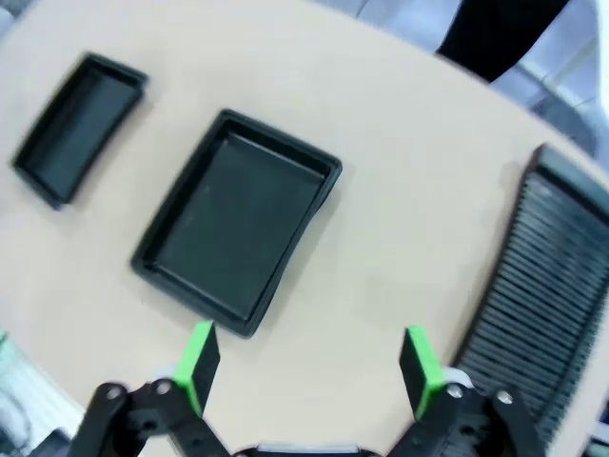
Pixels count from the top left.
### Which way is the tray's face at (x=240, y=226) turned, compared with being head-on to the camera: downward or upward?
Up.

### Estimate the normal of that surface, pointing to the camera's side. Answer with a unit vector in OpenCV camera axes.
(0.00, -0.18, -0.98)

